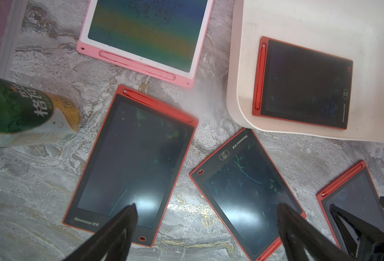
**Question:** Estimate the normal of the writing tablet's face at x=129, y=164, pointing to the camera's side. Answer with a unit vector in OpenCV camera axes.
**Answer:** [0.08, 0.02, -1.00]

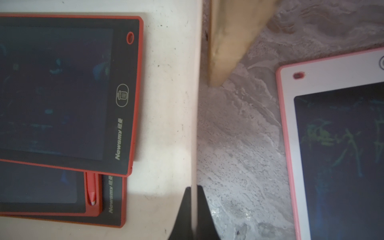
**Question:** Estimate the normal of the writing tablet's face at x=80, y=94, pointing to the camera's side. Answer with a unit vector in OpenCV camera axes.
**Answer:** [-0.08, 0.02, -1.00]

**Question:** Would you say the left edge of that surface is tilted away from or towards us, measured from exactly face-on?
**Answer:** Away from us

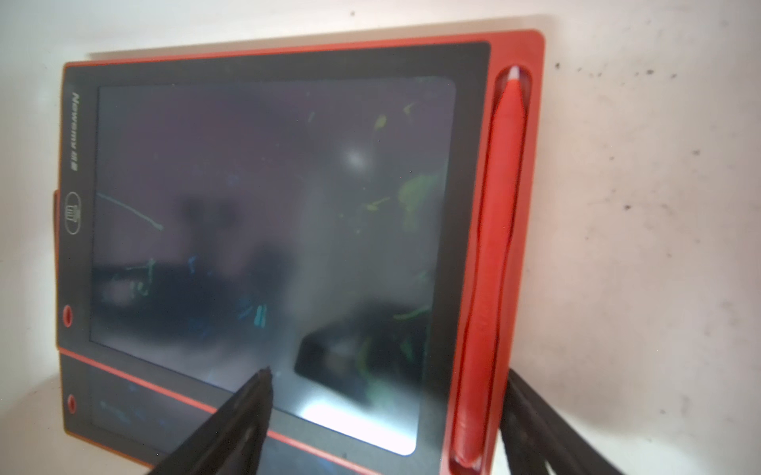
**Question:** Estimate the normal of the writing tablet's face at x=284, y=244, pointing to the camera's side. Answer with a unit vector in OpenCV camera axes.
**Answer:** [-0.27, 0.06, -0.96]

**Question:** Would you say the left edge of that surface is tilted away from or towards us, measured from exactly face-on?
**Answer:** Away from us

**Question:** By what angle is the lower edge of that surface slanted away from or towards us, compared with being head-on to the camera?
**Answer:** Away from us by 5 degrees

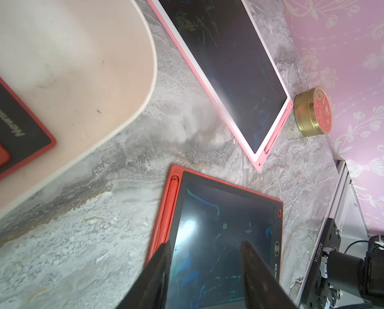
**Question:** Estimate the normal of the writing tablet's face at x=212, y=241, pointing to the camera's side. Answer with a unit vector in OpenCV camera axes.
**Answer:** [0.53, -0.10, -0.84]

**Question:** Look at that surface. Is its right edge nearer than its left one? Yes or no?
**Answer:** No

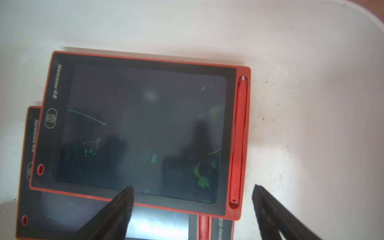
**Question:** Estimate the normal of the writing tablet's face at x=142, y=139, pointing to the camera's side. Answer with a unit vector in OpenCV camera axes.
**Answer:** [-0.06, -0.11, -0.99]

